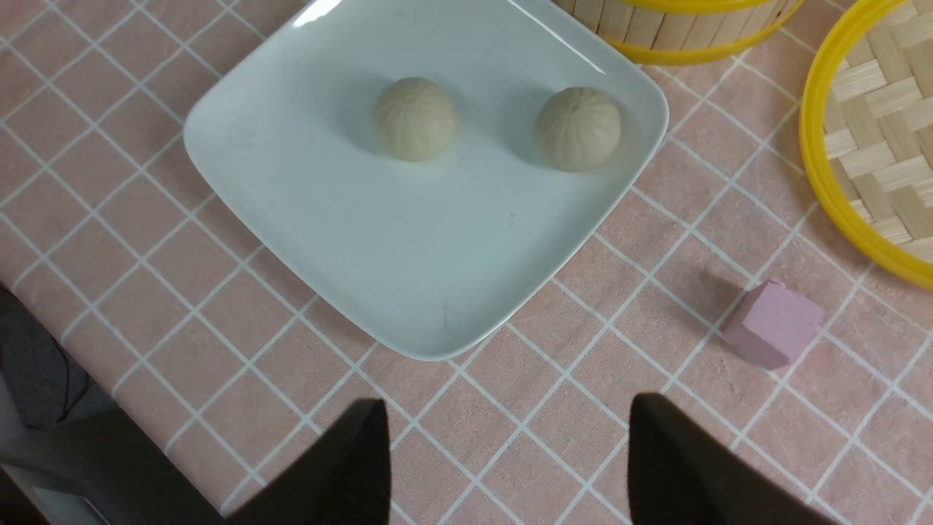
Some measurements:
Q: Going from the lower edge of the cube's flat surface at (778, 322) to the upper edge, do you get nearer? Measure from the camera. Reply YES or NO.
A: NO
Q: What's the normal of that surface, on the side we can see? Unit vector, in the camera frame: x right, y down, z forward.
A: [-0.05, -0.31, -0.95]
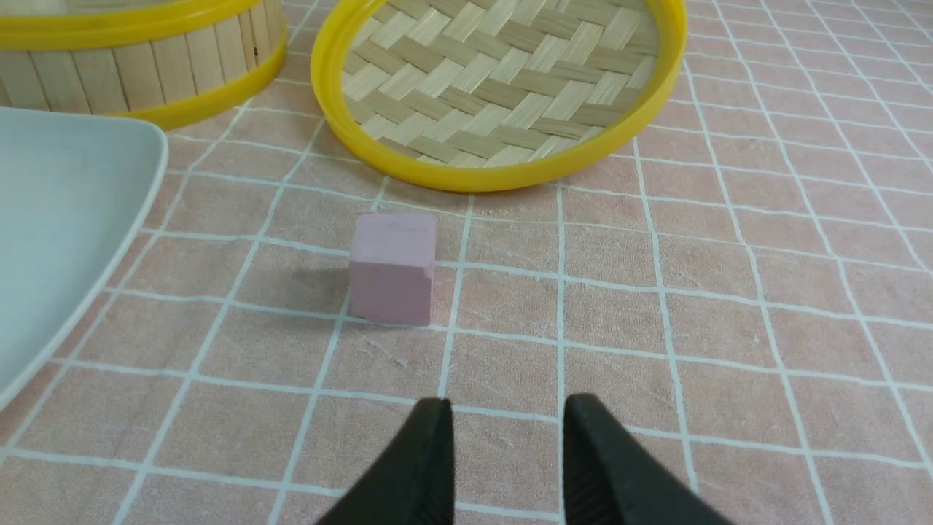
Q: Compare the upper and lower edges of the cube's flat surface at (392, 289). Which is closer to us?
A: Upper.
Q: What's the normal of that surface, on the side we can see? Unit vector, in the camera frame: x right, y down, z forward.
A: [-0.06, 0.65, -0.76]
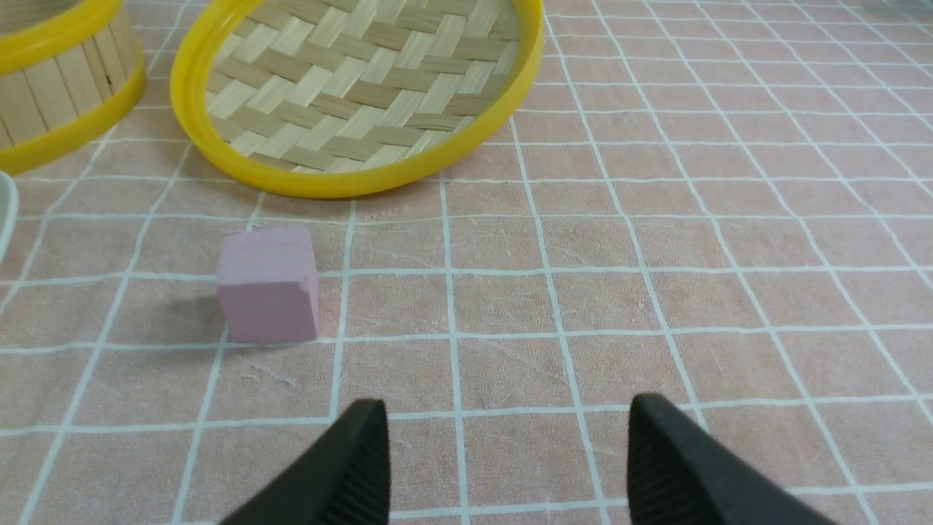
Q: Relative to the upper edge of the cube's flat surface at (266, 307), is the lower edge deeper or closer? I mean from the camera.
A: Deeper.
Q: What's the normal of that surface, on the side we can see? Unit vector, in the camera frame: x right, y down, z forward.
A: [0.11, 0.64, -0.76]
